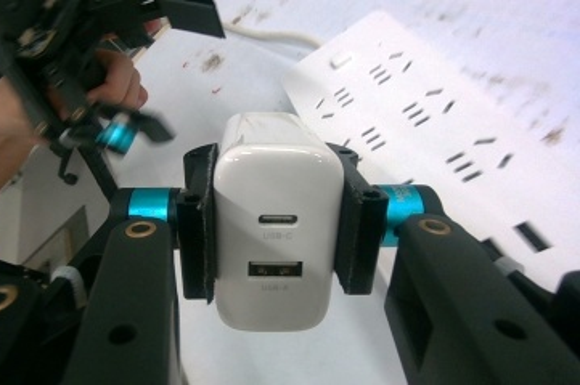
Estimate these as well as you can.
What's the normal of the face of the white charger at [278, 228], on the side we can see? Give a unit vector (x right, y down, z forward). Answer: [0.13, 0.32, -0.94]
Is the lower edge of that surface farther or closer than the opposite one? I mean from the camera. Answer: farther
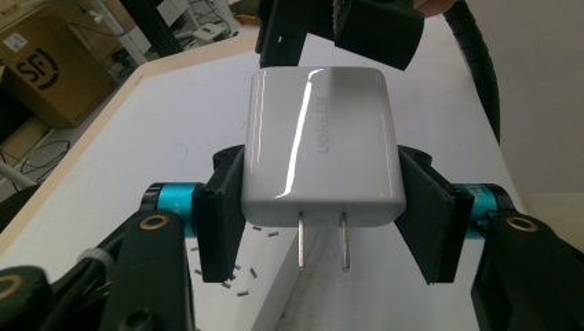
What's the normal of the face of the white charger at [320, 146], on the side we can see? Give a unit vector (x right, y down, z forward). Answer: [-0.02, -0.44, -0.90]
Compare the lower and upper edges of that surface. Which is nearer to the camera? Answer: lower
